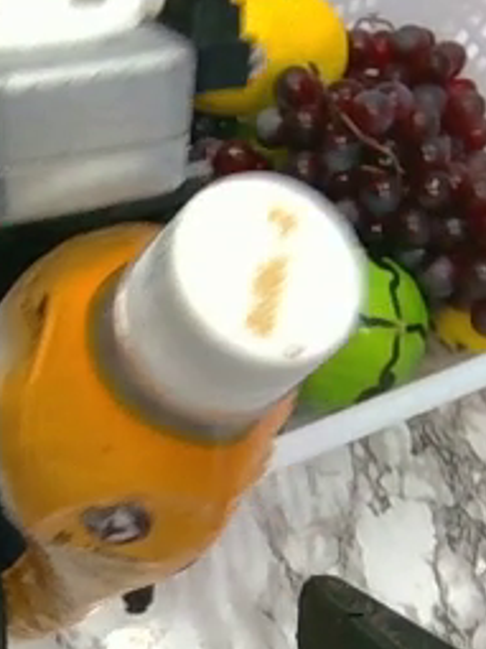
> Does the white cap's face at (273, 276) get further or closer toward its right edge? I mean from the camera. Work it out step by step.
Normal (right, down, forward): [0.41, -0.29, -0.86]
Result: further
